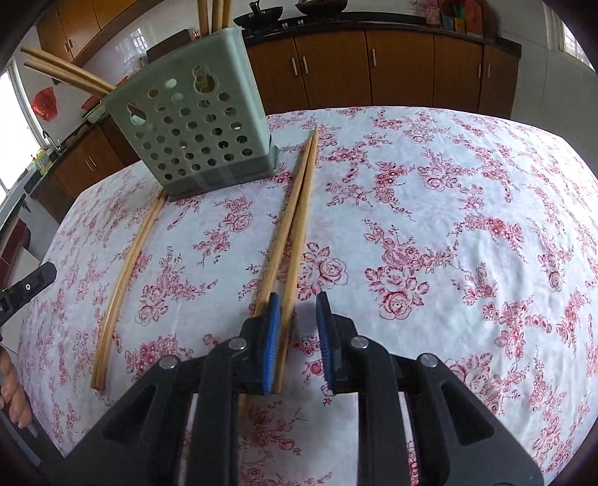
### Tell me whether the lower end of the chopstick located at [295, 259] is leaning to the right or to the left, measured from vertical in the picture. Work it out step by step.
Ends: lower [274, 393]; upper [316, 125]
Result: left

